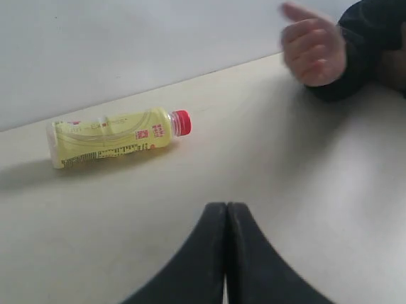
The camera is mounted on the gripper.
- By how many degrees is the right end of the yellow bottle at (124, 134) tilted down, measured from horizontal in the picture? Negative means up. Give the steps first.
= Ends: right (190, 119); left (49, 151)
Result: -13
